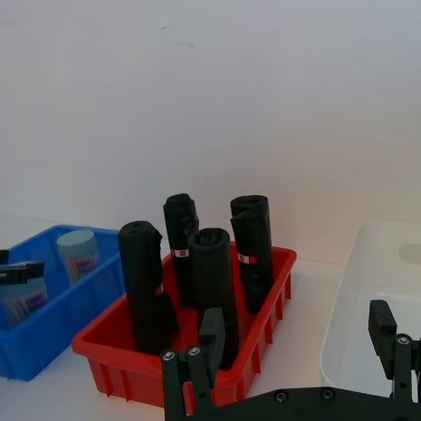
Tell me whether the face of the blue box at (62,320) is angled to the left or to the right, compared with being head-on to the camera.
To the right.
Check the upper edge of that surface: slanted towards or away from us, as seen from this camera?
Towards us.
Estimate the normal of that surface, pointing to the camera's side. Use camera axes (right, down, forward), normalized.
x=0.91, y=0.17, z=-0.39
